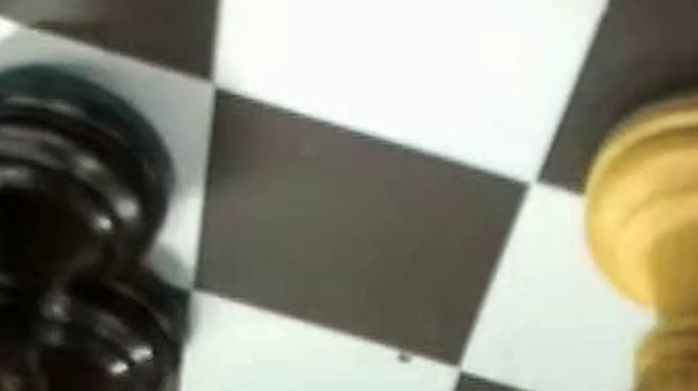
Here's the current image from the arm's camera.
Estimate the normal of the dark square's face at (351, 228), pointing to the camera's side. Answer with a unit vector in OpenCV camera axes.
[-0.22, 0.71, -0.67]
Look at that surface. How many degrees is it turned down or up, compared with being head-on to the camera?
48° down
